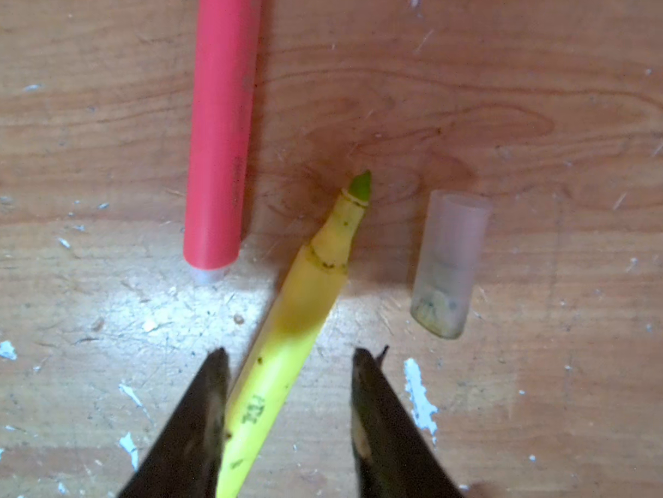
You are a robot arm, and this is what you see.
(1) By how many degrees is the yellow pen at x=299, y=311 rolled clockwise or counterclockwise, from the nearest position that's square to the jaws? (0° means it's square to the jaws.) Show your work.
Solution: Ends: upper x=366, y=170; lower x=212, y=494
Axis, lower to upper (right, down, forward): [0.45, -0.86, -0.24]
Fingers: [-0.10, -0.64, 0.77]
Result: clockwise by 27 degrees
